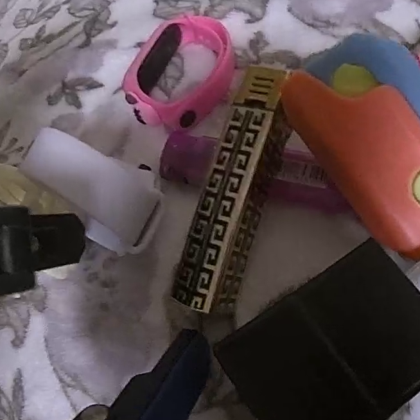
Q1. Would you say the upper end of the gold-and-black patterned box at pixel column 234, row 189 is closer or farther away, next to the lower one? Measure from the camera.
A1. Farther away.

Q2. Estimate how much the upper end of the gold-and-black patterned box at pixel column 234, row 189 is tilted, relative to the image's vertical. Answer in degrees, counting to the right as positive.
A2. 16

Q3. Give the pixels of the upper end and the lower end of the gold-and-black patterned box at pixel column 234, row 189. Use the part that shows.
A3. column 274, row 66 and column 203, row 314

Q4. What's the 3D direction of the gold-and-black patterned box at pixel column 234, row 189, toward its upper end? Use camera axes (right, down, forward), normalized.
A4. (0.27, -0.96, 0.08)

